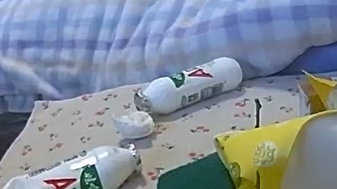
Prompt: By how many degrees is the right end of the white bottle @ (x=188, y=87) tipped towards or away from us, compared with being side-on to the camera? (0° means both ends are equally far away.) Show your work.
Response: Ends: right (x=241, y=69); left (x=136, y=106)
Axis, left to right (right, down, forward): x=0.88, y=-0.33, z=0.34
Result: away by 23°

